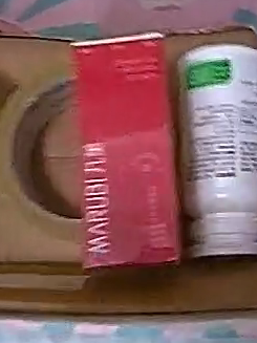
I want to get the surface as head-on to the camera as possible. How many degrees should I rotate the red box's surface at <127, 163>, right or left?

Turn it right by 9 degrees

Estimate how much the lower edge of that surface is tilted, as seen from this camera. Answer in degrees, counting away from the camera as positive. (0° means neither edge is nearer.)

-13

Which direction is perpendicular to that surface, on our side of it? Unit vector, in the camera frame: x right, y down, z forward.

[-0.16, -0.20, -0.97]

